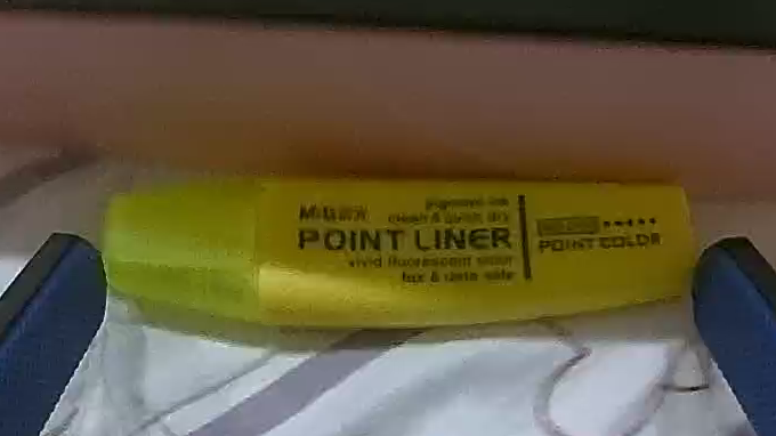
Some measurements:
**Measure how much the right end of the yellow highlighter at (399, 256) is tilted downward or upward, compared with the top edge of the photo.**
upward by 1°

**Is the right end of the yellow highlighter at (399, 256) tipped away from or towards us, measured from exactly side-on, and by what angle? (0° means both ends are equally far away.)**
towards us by 1°

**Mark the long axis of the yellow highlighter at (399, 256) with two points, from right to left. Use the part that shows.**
(696, 236) and (102, 250)

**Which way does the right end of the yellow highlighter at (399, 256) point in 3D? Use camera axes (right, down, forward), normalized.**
x=1.00, y=-0.02, z=-0.02

